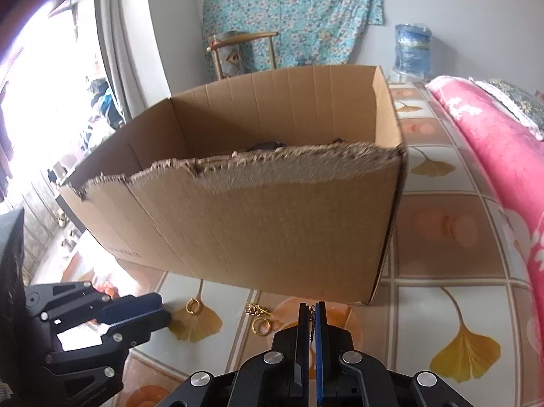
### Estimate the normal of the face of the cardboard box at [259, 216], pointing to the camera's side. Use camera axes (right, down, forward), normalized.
x=-0.30, y=0.67, z=-0.67

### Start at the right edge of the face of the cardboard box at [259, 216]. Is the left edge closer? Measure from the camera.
No

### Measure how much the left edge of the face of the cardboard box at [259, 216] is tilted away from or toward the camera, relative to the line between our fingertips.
Away from the camera by 11 degrees

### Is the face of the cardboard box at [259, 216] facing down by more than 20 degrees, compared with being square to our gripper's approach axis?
Yes

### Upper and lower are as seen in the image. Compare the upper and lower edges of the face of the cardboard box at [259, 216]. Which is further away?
The lower edge

